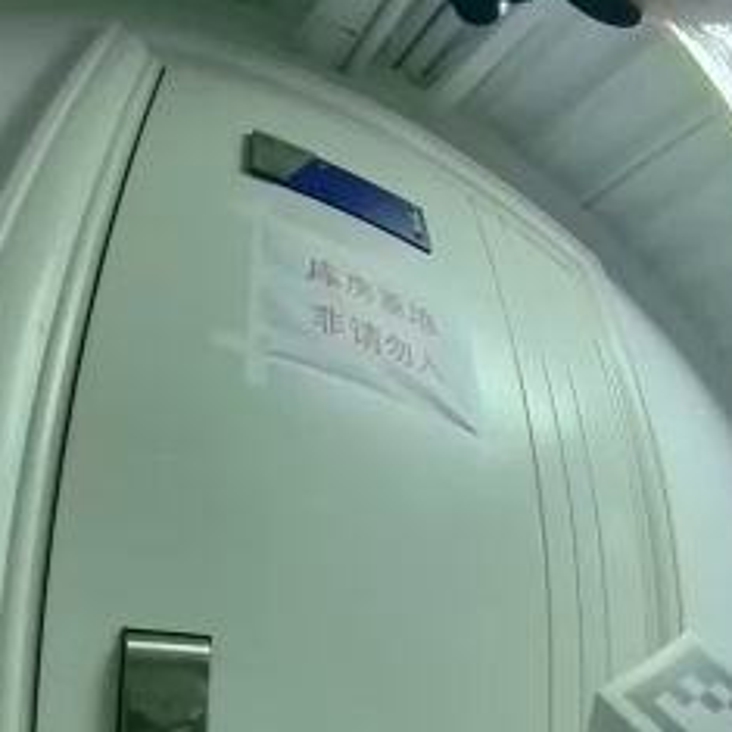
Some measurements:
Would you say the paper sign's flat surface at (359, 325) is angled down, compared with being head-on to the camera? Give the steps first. Normal (right, down, forward): (0.57, -0.54, -0.62)
Result: nope
